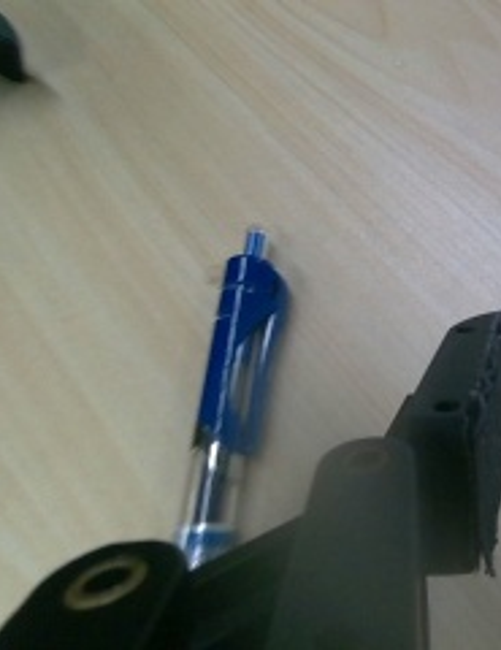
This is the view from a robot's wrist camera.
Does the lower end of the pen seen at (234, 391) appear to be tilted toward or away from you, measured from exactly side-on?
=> Toward me
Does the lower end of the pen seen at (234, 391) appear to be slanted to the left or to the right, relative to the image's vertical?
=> To the left
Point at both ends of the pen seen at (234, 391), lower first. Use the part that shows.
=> (201, 567) and (264, 230)
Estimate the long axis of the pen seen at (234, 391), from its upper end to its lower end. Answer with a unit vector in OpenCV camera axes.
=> x=-0.16, y=0.93, z=-0.32
